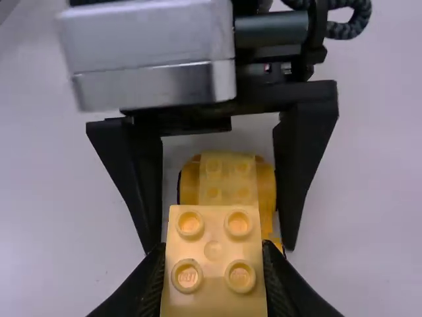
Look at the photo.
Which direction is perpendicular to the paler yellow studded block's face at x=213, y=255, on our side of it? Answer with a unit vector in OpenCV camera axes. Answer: (-0.01, -0.51, -0.86)
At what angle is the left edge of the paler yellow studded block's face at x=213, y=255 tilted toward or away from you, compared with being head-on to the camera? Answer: 0°
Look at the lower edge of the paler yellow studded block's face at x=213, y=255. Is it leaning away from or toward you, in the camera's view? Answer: Toward
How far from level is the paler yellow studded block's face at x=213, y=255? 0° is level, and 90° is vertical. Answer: 4°
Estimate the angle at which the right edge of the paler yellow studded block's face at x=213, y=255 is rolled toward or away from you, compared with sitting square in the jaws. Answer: 0°
